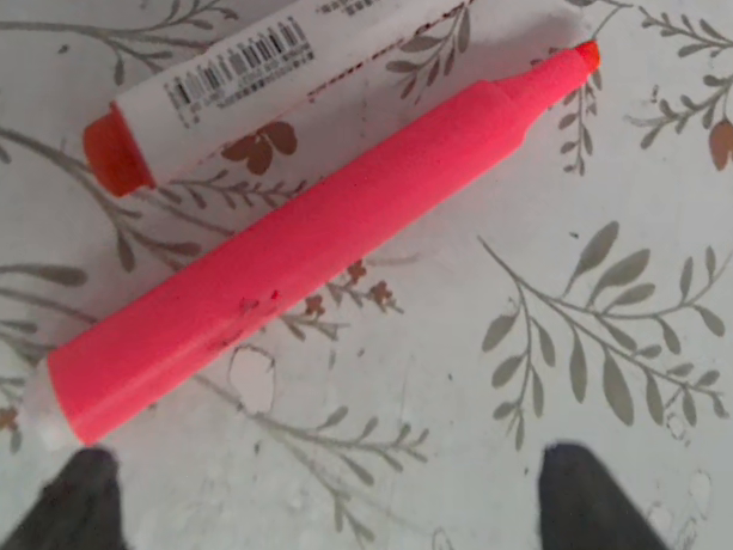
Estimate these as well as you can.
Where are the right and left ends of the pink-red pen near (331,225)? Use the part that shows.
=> (597,49) and (34,421)
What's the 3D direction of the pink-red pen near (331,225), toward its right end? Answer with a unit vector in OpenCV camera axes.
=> [0.83, -0.52, 0.19]
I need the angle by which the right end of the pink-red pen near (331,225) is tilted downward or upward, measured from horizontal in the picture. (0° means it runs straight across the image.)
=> Upward by 33 deg
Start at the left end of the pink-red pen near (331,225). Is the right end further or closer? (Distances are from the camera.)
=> Further
